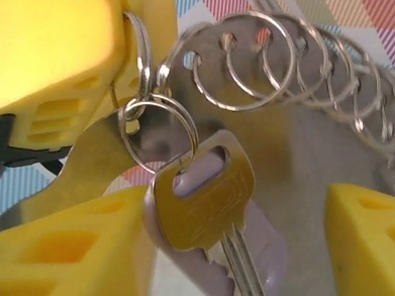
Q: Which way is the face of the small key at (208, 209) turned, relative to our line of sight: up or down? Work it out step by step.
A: Normal (right, down, forward): (0.46, 0.26, -0.85)
Result: Down
